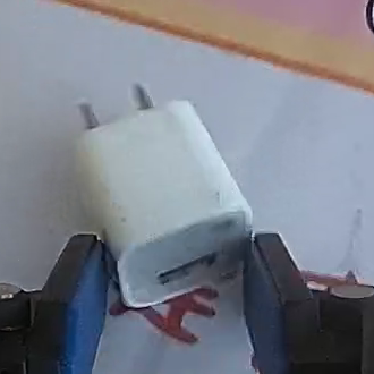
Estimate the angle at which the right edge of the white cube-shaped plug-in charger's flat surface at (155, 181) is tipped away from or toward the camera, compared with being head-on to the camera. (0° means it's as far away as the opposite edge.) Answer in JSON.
{"direction": "toward", "degrees": 6}
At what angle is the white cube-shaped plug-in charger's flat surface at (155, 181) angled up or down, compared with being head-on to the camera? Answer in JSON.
{"direction": "up", "degrees": 38}
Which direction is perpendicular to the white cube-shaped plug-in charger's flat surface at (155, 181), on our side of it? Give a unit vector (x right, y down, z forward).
(-0.06, -0.60, -0.80)
